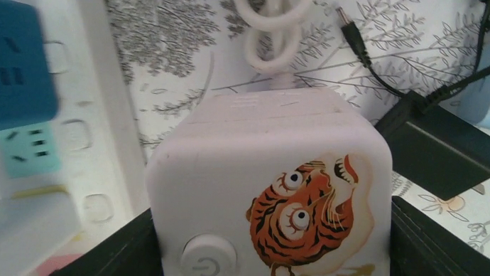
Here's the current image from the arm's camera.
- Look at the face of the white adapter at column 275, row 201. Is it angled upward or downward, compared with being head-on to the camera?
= Downward.
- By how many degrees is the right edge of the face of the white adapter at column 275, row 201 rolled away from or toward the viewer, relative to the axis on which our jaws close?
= 3 degrees away from the viewer.
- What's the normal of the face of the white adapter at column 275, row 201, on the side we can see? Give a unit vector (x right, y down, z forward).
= [-0.08, 0.24, -0.97]
